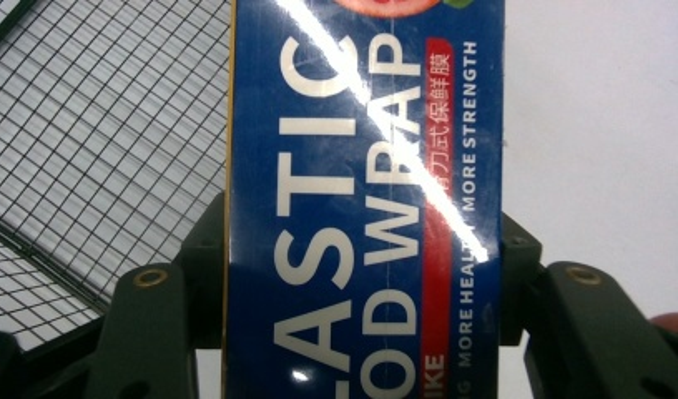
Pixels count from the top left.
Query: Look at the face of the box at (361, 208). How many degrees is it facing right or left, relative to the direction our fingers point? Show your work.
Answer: Normal (right, down, forward): [0.03, -0.02, -1.00]
Fingers: [-0.04, -0.31, 0.95]
Result: 1° left
